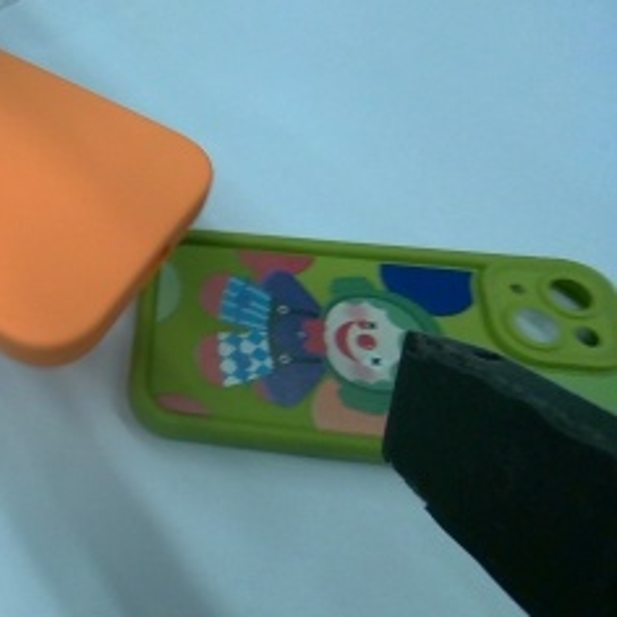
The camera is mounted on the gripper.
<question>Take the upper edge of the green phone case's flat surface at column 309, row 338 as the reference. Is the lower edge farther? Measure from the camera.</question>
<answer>No.</answer>
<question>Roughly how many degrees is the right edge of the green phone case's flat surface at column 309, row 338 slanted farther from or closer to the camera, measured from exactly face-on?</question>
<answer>18° farther.</answer>
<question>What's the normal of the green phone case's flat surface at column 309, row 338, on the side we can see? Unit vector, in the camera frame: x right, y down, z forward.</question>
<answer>x=0.27, y=-0.49, z=-0.83</answer>
